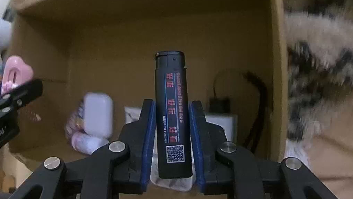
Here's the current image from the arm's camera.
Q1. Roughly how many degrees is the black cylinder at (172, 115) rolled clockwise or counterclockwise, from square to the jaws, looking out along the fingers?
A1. 4 degrees counterclockwise

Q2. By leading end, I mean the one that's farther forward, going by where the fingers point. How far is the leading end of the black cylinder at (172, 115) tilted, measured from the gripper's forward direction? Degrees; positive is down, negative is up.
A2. -49

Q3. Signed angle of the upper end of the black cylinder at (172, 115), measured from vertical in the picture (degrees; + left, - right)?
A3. 3

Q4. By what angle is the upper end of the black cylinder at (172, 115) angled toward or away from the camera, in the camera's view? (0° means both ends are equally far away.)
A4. 11 degrees away

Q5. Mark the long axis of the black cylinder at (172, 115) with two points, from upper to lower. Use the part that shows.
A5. (169, 51) and (176, 178)

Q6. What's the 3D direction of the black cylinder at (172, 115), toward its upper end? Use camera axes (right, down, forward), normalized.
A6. (-0.06, -0.97, 0.25)

